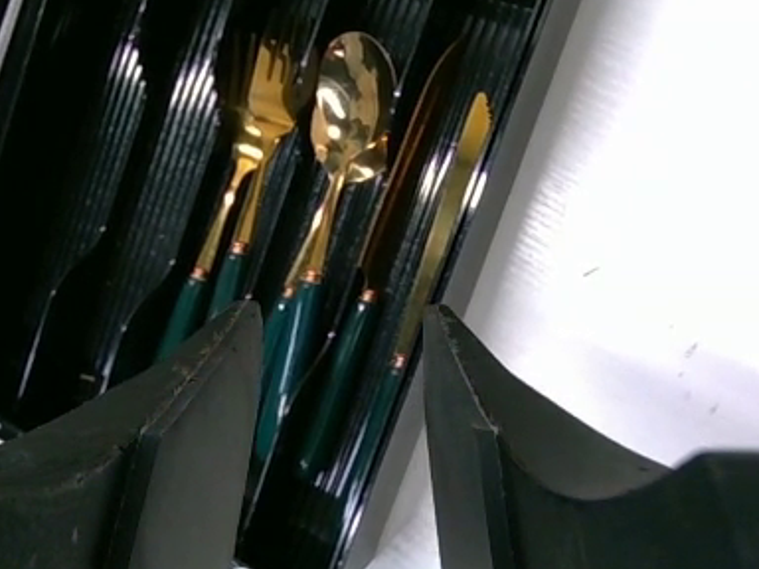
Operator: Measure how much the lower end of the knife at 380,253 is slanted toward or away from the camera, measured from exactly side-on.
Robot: 4 degrees away from the camera
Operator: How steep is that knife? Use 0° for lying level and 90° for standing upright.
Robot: 3 degrees
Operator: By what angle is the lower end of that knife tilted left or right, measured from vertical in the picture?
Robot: 17 degrees left
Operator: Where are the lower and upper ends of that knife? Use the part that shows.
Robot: 310,478 and 448,33
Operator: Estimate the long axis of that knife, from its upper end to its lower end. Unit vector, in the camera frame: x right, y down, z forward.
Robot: x=-0.30, y=0.95, z=0.10
